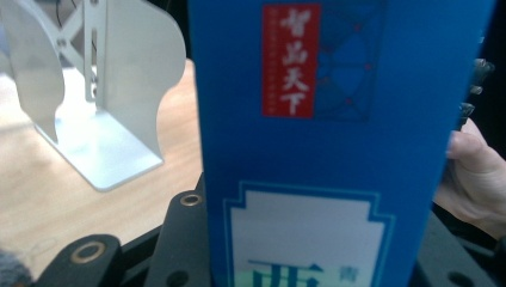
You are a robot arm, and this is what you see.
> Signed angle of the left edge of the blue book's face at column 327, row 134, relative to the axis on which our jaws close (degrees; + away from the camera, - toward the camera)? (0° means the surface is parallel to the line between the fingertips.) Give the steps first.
Normal (right, down, forward): (-0.13, 0.38, -0.91)
Line between the fingertips: (1.00, 0.00, 0.00)
Result: 7
